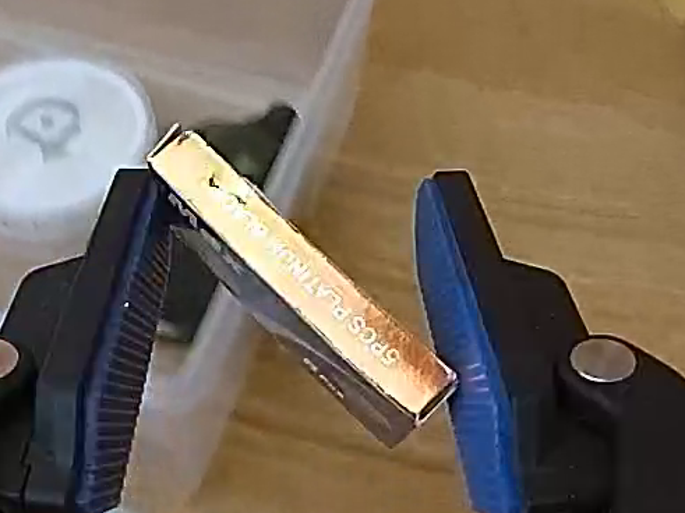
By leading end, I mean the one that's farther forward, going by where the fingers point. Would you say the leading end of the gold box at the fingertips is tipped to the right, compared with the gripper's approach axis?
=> no
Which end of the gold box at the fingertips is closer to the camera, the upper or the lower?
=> lower
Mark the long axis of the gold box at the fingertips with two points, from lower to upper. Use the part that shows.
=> (434,422) and (161,141)
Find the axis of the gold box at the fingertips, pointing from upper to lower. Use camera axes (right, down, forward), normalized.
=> (0.68, 0.68, -0.27)
